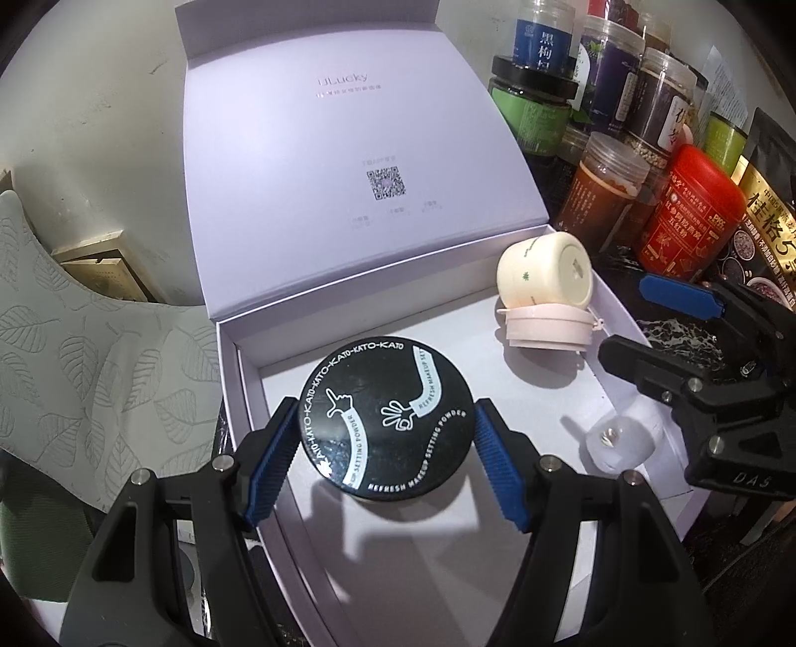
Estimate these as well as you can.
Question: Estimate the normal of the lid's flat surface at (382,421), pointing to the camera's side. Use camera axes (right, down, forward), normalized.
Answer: [0.04, -0.54, -0.84]

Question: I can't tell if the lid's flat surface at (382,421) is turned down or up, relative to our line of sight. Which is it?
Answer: Up

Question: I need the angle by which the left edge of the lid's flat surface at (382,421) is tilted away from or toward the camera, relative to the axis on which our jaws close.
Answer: 0 deg

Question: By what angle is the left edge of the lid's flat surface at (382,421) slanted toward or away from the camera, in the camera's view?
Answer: 0 deg

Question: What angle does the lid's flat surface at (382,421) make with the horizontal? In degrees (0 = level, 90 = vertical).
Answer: 0 deg

